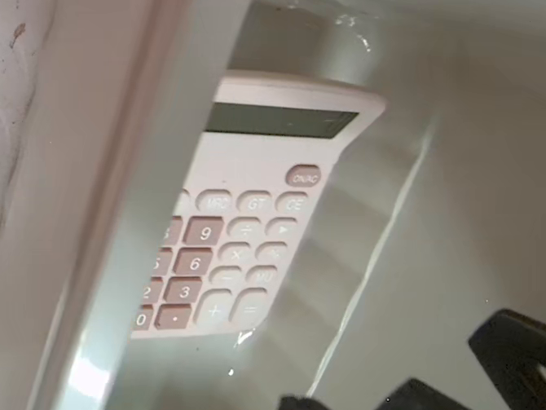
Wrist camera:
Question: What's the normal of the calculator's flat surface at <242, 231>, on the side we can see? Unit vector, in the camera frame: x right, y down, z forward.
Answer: (0.53, 0.55, -0.64)

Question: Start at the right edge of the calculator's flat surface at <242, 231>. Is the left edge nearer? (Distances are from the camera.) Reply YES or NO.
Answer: YES

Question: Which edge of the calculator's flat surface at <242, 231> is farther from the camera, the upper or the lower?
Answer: Lower

